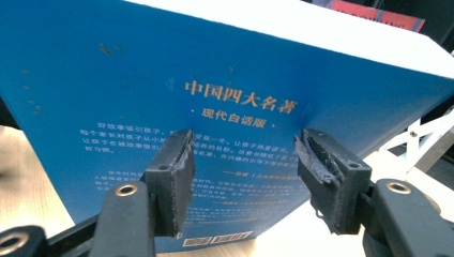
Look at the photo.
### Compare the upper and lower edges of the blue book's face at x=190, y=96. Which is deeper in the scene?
lower

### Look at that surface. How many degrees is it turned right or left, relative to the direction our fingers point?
right by 4 deg

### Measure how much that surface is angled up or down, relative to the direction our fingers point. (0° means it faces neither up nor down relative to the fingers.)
down by 30 deg

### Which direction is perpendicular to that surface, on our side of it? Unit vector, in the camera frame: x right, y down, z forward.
(0.06, 0.74, -0.68)

